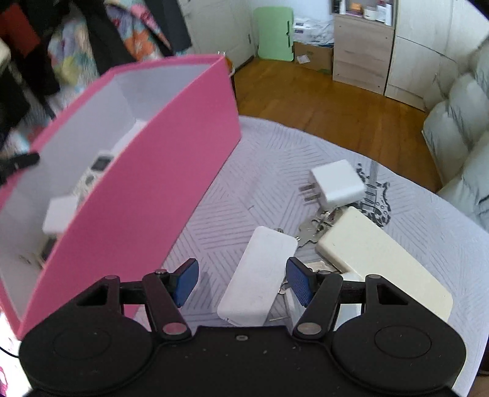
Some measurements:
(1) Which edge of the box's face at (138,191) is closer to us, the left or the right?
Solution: Left
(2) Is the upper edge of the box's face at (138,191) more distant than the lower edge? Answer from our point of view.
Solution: No
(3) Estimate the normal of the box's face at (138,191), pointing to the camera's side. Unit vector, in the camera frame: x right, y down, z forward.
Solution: (0.88, 0.30, -0.36)
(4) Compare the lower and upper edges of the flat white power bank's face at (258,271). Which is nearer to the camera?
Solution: Lower
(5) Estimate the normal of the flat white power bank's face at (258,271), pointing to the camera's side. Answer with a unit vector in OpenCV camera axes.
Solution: (-0.13, -0.51, -0.85)
